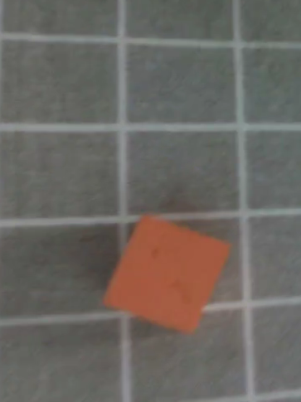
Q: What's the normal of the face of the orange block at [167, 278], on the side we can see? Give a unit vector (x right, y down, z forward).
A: x=-0.02, y=0.00, z=-1.00
